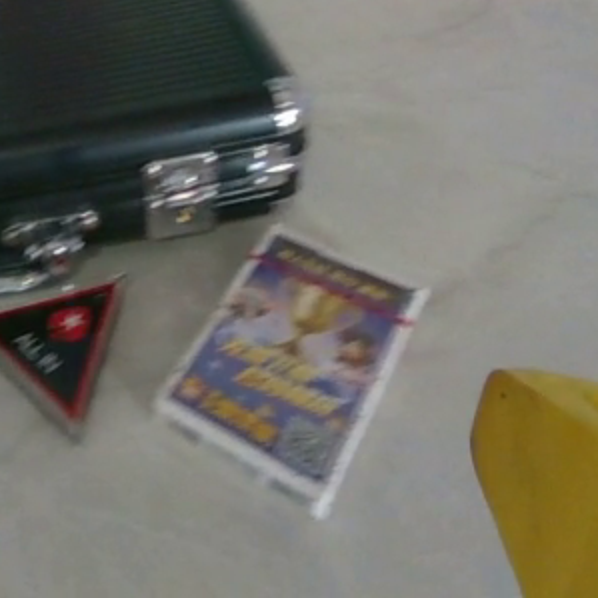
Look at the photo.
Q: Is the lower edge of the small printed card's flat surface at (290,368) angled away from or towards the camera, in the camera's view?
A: towards
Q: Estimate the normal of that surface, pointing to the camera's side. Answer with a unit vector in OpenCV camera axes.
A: (0.10, -0.57, -0.82)
